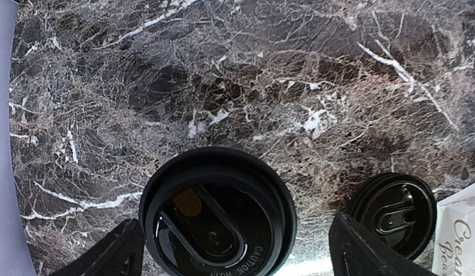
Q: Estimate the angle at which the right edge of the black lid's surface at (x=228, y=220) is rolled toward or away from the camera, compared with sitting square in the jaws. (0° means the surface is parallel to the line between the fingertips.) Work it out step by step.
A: Normal (right, down, forward): [-0.01, 0.06, -1.00]
Line between the fingertips: [1.00, -0.02, 0.01]
Result: 1 deg toward
